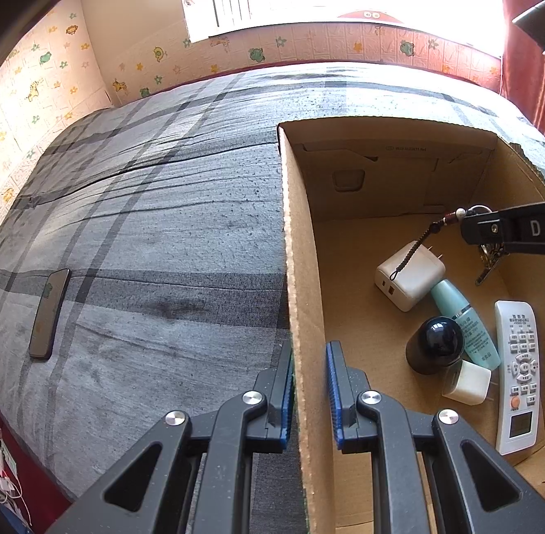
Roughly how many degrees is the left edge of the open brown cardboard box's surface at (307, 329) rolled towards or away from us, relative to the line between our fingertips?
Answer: 71 degrees towards
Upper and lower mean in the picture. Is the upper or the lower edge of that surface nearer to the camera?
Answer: lower
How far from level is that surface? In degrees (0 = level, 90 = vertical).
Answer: 75 degrees
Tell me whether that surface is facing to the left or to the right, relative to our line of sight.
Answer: right
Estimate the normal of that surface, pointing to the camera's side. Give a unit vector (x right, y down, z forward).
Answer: [0.91, -0.25, -0.34]
